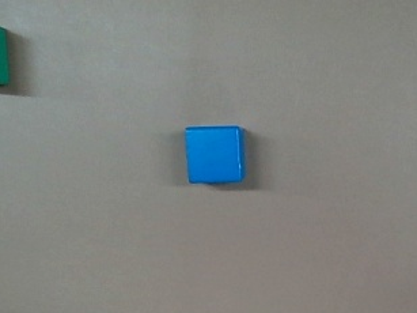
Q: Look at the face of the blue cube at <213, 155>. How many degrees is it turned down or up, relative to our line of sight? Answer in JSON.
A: {"direction": "down", "degrees": 3}
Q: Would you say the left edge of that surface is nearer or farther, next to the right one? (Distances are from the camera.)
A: farther
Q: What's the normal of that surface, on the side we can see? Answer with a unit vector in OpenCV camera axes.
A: (-0.17, 0.05, -0.98)
